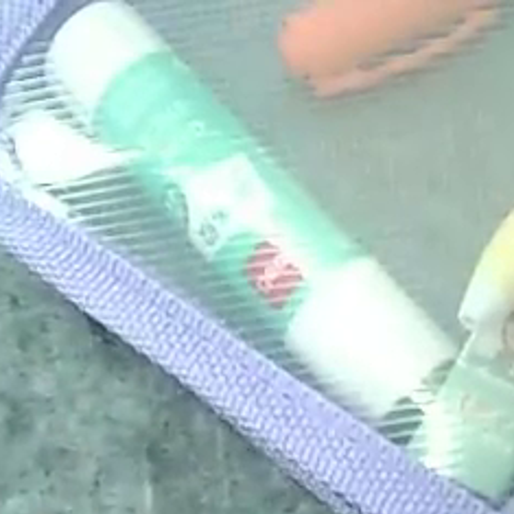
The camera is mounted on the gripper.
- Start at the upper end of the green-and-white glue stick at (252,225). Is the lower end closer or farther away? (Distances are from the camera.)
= closer
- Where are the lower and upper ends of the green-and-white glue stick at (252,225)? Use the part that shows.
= (407,402) and (70,17)
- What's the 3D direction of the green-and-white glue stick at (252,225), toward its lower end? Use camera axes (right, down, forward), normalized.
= [0.57, 0.65, -0.50]
